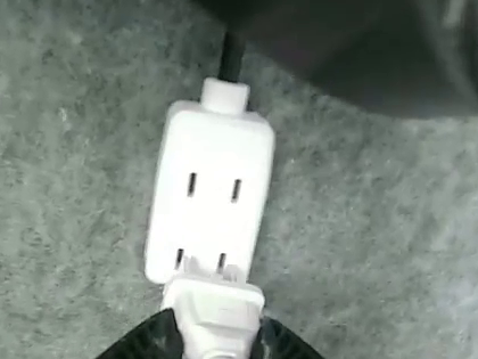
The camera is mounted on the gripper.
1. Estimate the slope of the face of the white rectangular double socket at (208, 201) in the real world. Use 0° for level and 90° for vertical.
1°
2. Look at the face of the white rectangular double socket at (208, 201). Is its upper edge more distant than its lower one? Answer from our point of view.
No
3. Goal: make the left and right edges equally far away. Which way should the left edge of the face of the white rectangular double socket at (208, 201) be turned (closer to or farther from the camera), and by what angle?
Turn it farther from the camera by 3°
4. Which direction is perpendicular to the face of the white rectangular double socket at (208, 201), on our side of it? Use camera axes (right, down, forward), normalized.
x=0.10, y=0.27, z=-0.96
